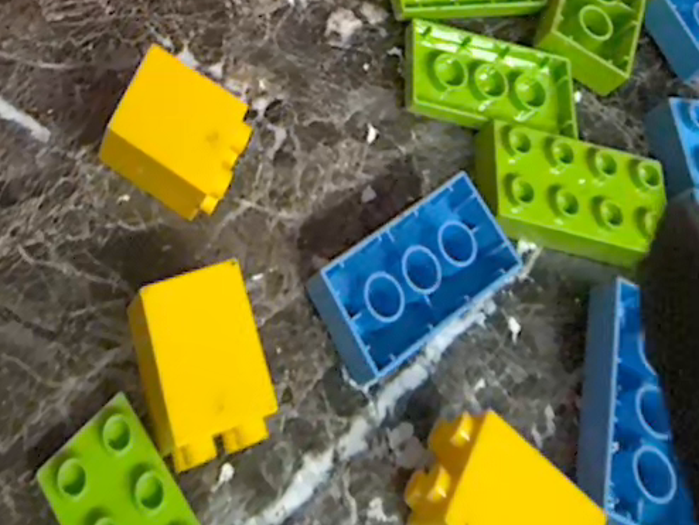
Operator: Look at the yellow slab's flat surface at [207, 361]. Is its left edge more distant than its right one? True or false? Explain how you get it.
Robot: Normal (right, down, forward): [0.33, -0.21, -0.92]
Result: False
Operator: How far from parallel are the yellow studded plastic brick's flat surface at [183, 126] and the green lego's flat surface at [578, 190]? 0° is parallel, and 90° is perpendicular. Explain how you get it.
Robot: Normal (right, down, forward): [0.31, -0.19, -0.93]
Other normal: [0.33, -0.22, -0.92]
Result: 2 degrees
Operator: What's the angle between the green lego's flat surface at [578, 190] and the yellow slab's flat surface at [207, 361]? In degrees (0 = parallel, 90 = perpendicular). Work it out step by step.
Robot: Normal (right, down, forward): [0.33, -0.22, -0.92]
Other normal: [0.33, -0.21, -0.92]
Result: 1 degree
